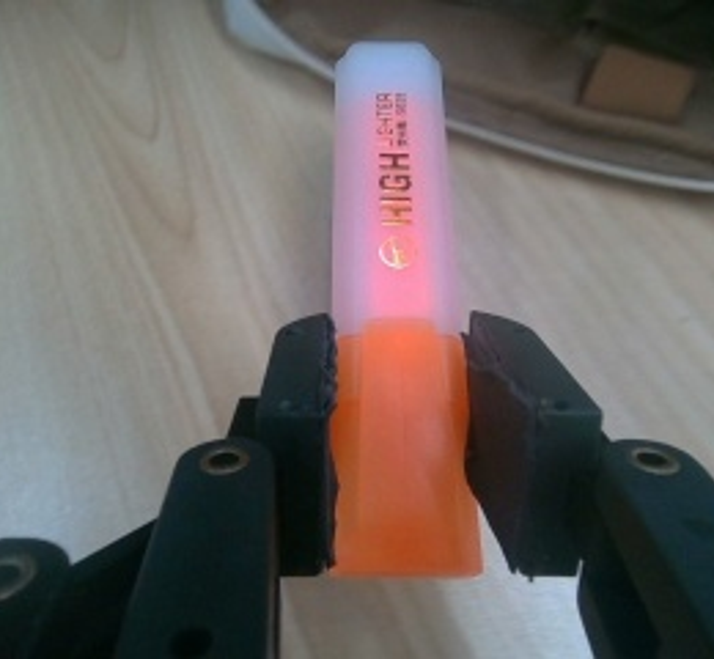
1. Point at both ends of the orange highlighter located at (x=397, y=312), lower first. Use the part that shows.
(x=407, y=576) and (x=386, y=42)
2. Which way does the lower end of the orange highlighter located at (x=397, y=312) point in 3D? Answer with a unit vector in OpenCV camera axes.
[0.00, 0.88, -0.48]
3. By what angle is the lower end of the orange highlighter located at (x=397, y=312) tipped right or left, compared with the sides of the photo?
Right by 2 degrees
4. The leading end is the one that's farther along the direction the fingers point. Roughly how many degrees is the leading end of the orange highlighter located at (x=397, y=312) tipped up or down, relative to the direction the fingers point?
Up by 43 degrees
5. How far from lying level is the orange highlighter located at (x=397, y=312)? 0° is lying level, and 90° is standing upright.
2 degrees
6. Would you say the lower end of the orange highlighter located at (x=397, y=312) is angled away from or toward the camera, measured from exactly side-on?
Toward
